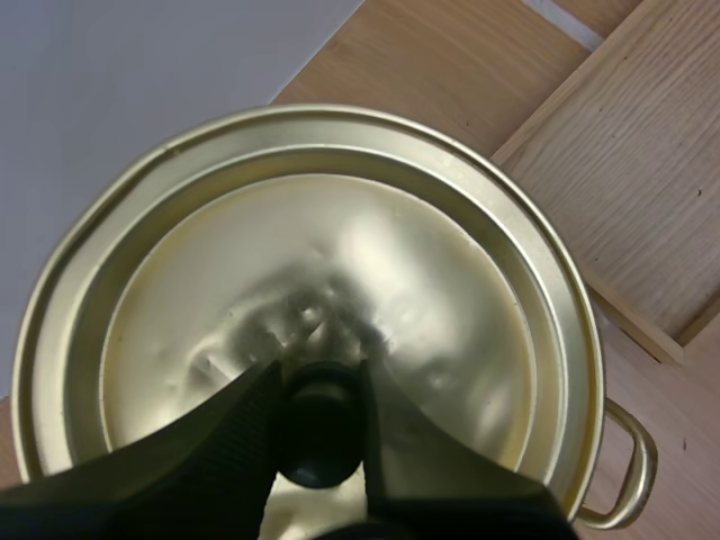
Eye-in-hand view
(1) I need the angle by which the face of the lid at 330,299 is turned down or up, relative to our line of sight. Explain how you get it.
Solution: Normal (right, down, forward): [0.01, 0.05, -1.00]
Result: Down by 7 deg.
